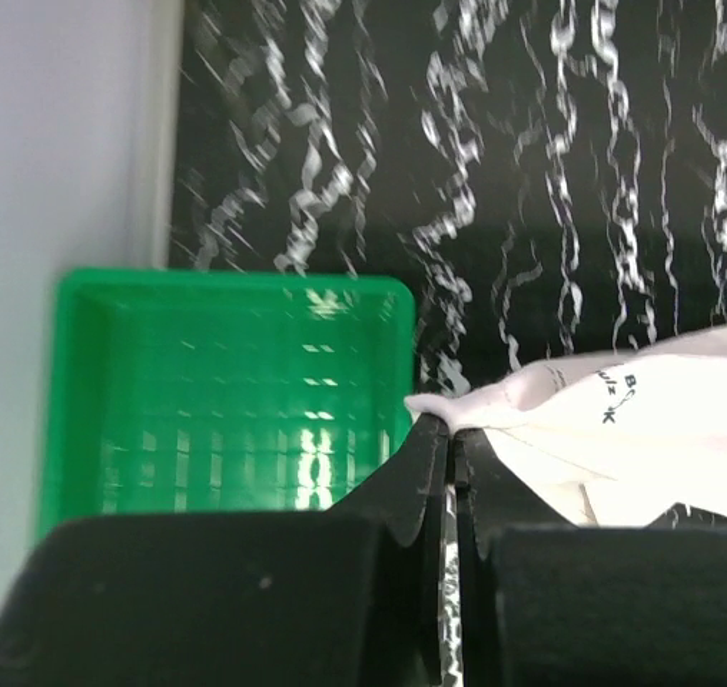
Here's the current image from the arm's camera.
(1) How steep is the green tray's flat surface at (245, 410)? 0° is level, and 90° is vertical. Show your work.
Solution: Normal (right, down, forward): x=-0.04, y=-0.09, z=-1.00
Up: x=-0.04, y=-0.10, z=-0.99
Result: 0°
